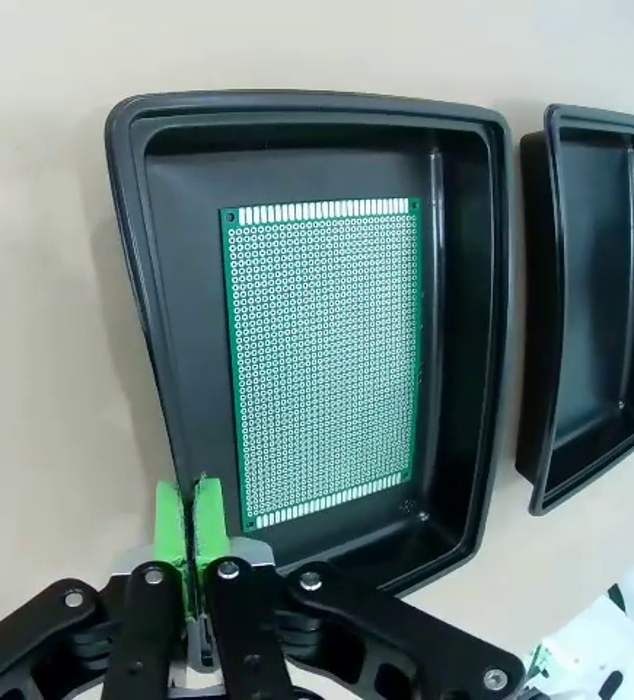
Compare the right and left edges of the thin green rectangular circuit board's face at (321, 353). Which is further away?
right
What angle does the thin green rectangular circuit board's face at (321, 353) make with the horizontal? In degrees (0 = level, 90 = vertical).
1 degree
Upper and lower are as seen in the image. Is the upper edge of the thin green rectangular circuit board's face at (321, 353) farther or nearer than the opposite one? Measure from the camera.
nearer
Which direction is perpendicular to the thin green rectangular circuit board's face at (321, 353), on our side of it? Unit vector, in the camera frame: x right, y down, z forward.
[0.49, 0.26, -0.83]
